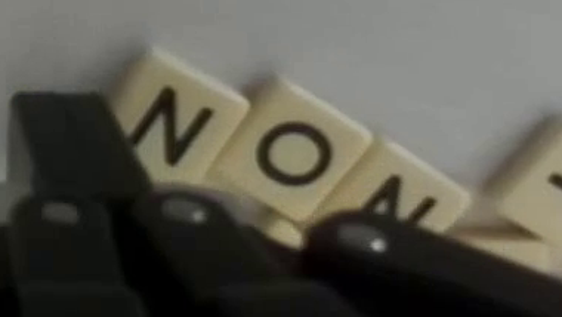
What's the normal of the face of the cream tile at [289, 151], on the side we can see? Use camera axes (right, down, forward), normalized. x=0.24, y=0.43, z=-0.87
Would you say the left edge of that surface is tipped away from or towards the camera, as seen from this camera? Towards
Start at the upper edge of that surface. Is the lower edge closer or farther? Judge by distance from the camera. Farther
